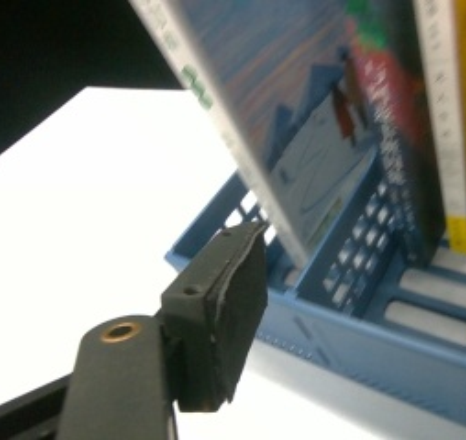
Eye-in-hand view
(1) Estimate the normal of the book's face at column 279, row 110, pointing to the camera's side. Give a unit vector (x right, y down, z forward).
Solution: [0.68, 0.19, -0.71]
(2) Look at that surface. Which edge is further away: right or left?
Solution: right
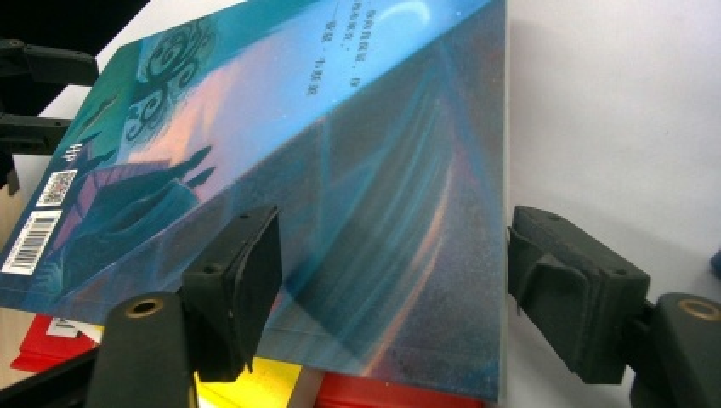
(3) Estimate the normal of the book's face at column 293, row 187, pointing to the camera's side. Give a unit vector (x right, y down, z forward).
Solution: [-0.37, -0.41, -0.83]
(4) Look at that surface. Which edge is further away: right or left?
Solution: left
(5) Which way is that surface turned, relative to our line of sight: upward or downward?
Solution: up
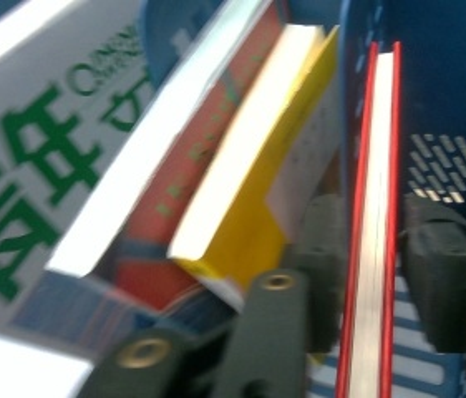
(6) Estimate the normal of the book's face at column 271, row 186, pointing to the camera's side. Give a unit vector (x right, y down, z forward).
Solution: [0.81, 0.19, -0.56]
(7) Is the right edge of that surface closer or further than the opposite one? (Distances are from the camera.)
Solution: further
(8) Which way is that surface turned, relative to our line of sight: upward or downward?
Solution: down
